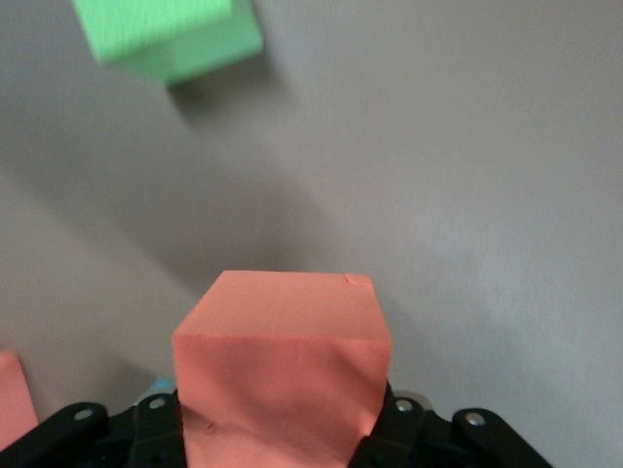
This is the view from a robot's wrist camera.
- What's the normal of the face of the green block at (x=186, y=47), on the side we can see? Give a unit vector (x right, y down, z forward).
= (0.31, 0.94, 0.17)
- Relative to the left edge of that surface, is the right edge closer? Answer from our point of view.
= nope
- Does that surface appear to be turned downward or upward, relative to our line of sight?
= downward
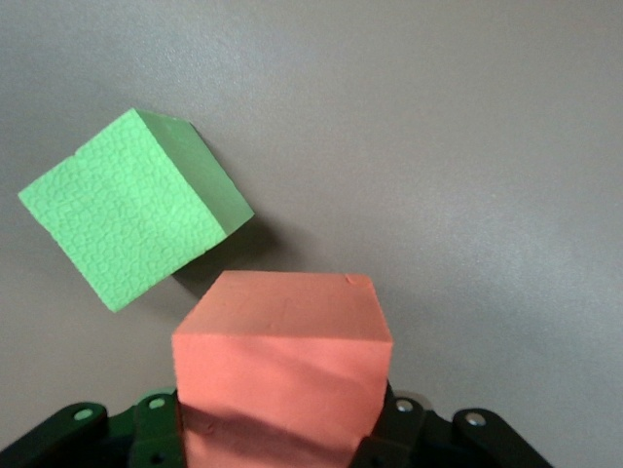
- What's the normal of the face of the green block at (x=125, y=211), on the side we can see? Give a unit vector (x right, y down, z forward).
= (-0.01, 0.15, -0.99)
